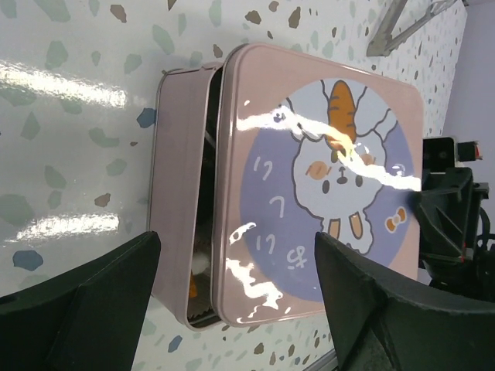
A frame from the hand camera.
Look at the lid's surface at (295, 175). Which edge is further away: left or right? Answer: right
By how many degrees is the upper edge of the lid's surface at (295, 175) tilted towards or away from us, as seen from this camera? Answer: 7 degrees towards
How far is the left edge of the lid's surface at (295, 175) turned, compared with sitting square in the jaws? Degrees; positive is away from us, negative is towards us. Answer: -27
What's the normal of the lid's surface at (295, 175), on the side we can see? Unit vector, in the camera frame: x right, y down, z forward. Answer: x=0.45, y=0.12, z=-0.88
